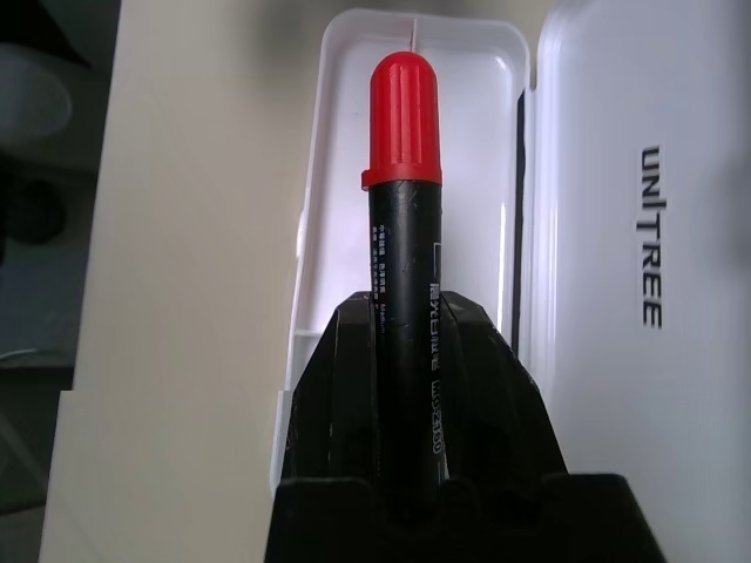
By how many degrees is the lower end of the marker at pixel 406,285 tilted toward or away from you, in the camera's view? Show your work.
Ends: lower 411,521; upper 401,52
Axis, upper to lower (right, down, forward): [0.02, 1.00, -0.01]
Result: 0 degrees
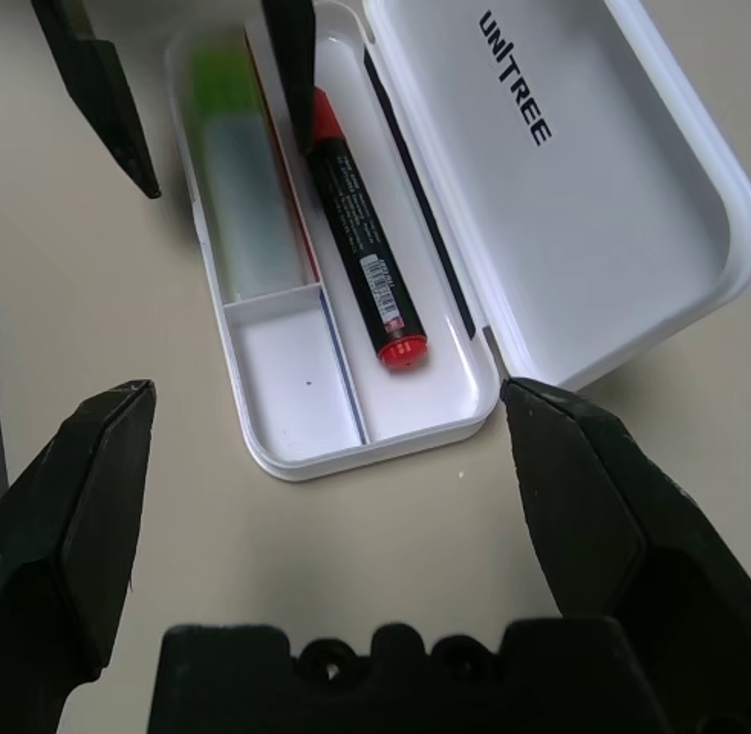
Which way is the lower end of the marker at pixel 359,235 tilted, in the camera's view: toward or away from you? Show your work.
Ends: lower 409,368; upper 306,93
Axis, upper to lower (right, down, forward): [0.31, 0.90, -0.30]
Result: toward
